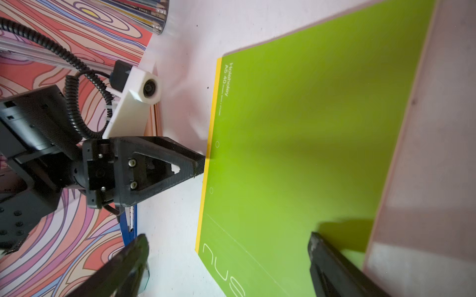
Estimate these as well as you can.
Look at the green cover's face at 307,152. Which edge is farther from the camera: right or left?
Left
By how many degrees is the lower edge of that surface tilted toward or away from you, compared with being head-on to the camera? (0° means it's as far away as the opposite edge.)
0 degrees
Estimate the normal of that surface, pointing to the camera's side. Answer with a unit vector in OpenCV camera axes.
x=-0.75, y=-0.01, z=-0.66
